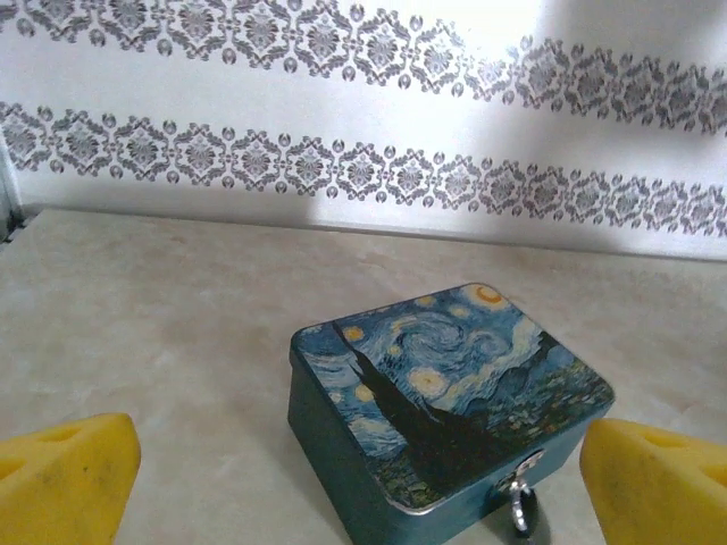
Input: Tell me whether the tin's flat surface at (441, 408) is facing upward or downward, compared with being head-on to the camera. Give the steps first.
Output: Normal (right, down, forward): x=0.16, y=-0.81, z=-0.56
Result: upward
